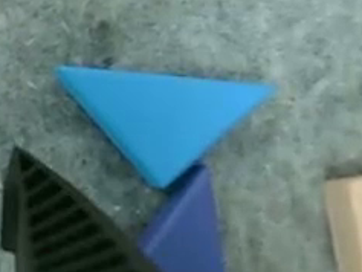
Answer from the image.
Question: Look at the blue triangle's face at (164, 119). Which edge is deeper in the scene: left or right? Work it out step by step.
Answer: Normal (right, down, forward): [0.35, -0.09, -0.93]
Result: the right edge

